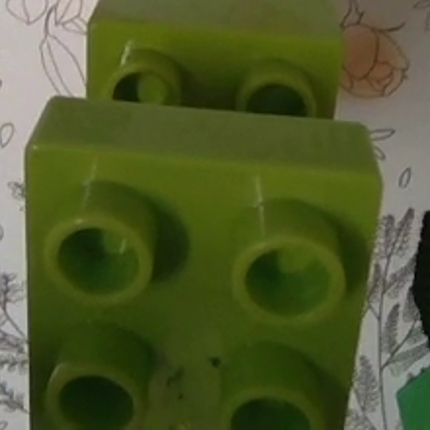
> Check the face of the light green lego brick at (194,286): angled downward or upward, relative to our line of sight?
down
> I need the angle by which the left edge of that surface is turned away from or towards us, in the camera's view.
away by 3 deg
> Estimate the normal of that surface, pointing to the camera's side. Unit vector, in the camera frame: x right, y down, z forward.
(-0.02, 0.57, -0.82)
